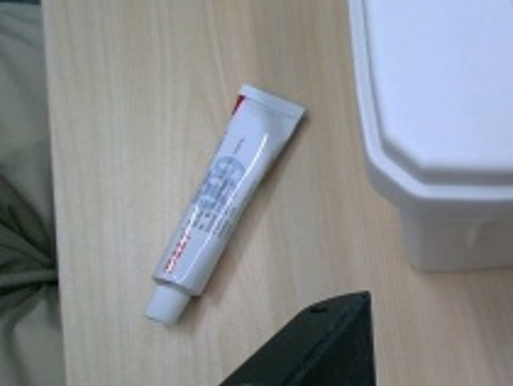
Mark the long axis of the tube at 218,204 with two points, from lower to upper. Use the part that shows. 153,320 and 280,94
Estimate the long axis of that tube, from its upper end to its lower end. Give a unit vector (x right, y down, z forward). x=-0.43, y=0.83, z=-0.35
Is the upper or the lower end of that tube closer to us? lower
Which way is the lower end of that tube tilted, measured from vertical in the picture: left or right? left
